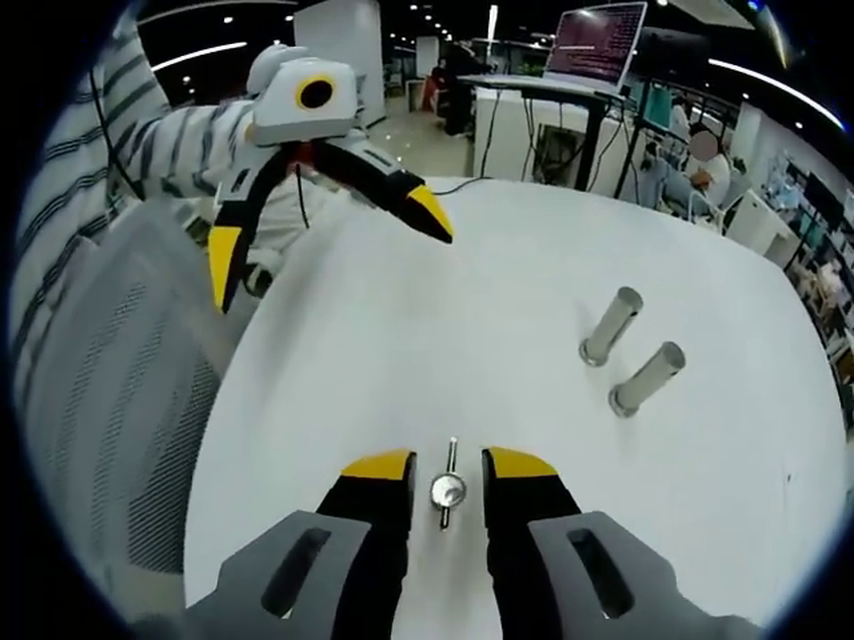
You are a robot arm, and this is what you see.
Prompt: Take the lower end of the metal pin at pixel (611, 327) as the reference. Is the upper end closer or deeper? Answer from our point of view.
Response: closer

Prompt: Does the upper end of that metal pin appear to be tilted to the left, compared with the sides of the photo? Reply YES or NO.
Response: NO

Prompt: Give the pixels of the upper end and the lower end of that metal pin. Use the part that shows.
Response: (634, 290) and (586, 362)

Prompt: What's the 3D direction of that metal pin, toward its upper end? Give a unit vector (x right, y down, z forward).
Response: [-0.02, -0.65, -0.76]

